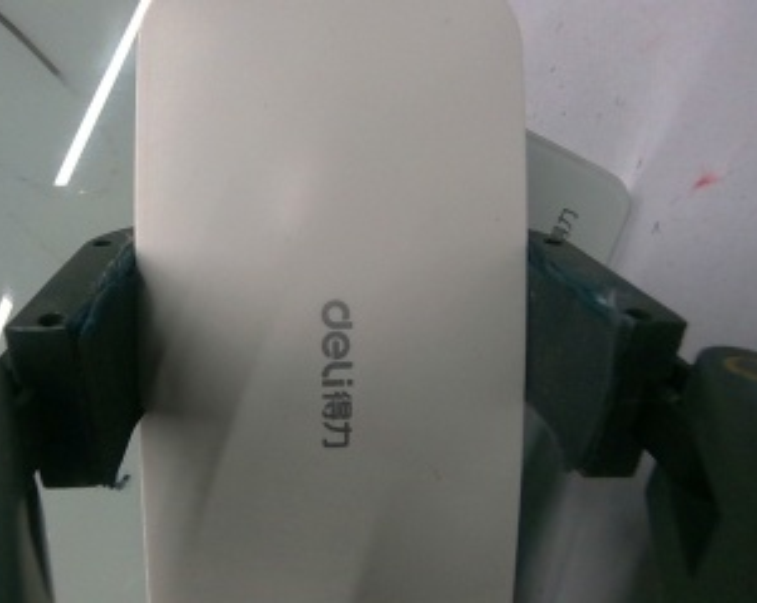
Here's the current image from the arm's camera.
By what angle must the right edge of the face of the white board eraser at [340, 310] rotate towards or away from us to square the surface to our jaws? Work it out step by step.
Normal (right, down, forward): x=0.14, y=0.03, z=-0.99
Line between the fingertips: x=0.99, y=0.00, z=0.15
Result: turn it 1 degree away from us
